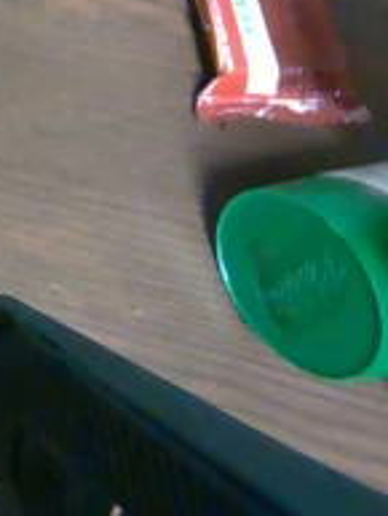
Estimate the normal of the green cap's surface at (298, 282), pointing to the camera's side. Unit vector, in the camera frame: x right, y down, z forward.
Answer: x=-0.83, y=0.22, z=-0.51
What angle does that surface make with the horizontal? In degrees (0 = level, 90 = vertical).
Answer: 88°.
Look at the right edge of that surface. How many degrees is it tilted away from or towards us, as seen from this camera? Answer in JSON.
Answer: {"direction": "towards", "degrees": 54}
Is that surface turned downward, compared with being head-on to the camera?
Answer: Yes.
